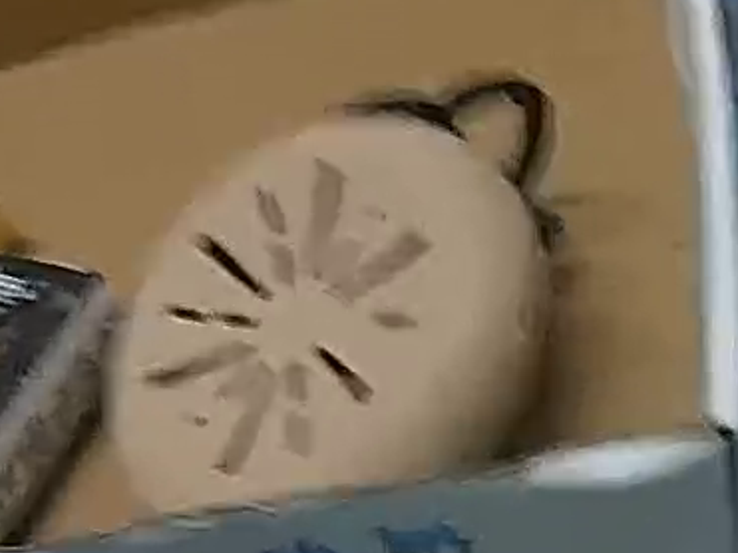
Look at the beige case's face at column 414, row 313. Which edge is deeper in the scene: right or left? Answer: The left edge
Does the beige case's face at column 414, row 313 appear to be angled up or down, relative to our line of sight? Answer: Up
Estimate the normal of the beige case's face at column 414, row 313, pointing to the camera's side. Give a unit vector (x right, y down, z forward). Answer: [-0.53, -0.48, -0.70]
